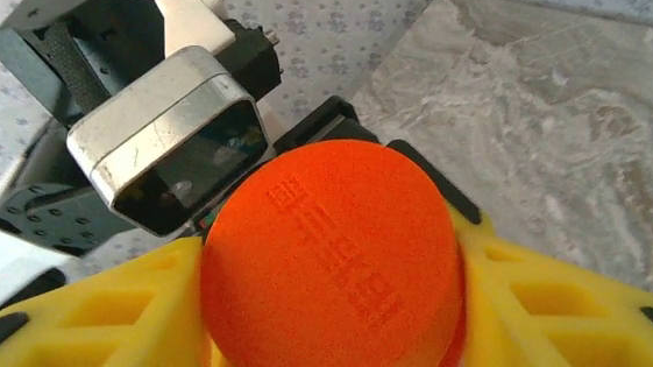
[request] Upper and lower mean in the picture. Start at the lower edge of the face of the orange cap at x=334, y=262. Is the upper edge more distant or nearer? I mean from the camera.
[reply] more distant
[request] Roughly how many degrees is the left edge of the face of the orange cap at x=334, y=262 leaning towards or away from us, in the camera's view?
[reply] 7° away from us
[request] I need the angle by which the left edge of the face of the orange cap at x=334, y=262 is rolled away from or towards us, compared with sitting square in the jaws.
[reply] 7° away from us
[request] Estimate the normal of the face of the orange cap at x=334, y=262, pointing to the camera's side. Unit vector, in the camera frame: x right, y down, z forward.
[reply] x=-0.13, y=-0.40, z=-0.91
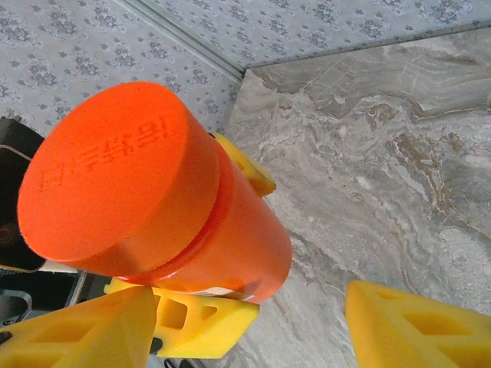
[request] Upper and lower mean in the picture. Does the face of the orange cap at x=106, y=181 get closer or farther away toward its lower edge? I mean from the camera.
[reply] closer
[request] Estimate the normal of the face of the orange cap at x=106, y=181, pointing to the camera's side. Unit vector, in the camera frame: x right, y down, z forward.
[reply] x=-0.32, y=-0.40, z=-0.86
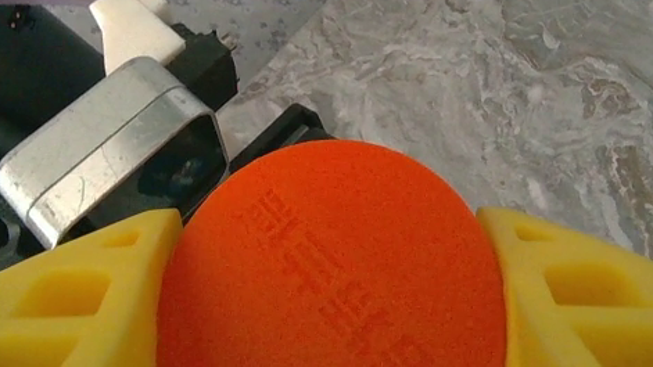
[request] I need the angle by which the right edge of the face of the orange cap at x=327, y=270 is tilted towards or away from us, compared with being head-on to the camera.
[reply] 1° towards us
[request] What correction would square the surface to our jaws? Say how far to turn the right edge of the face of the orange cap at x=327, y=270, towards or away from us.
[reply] turn it 1° away from us
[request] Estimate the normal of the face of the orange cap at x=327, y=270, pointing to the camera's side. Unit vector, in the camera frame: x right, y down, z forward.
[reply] x=-0.02, y=-0.30, z=-0.95
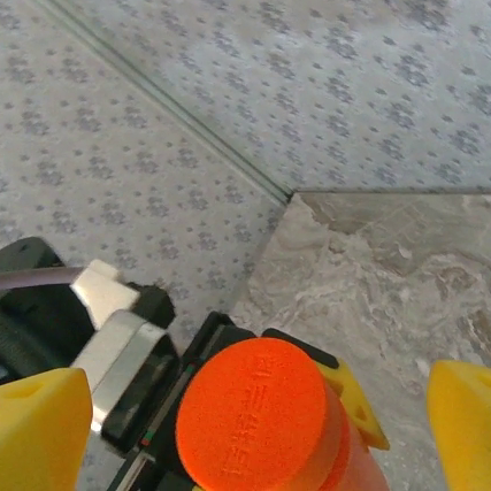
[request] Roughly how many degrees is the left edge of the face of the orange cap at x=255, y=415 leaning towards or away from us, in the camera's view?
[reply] 17° away from us
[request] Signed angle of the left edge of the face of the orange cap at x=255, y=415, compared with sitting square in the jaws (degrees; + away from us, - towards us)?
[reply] 15
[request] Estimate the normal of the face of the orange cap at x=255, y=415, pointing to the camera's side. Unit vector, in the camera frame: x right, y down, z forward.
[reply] x=-0.29, y=-0.63, z=-0.72
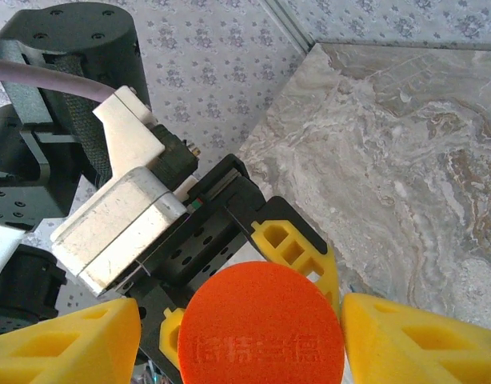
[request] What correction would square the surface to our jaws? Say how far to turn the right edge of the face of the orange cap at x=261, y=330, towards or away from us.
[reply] turn it 2° away from us
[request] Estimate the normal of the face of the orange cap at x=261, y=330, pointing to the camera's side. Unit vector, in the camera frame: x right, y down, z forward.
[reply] x=-0.01, y=-0.23, z=-0.97
